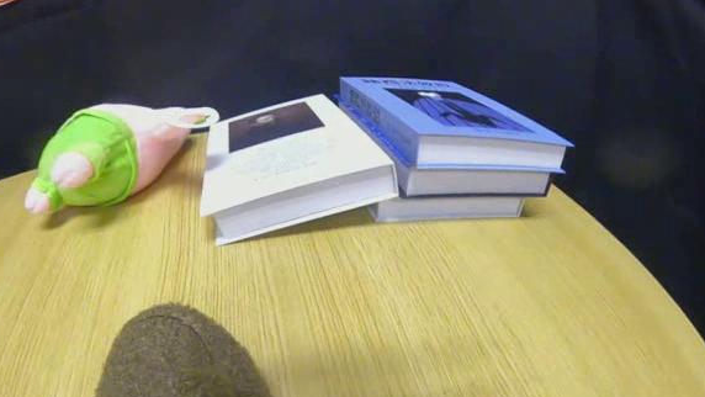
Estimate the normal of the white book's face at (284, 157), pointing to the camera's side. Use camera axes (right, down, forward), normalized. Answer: (-0.16, -0.81, -0.56)
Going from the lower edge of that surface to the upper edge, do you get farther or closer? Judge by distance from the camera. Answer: farther
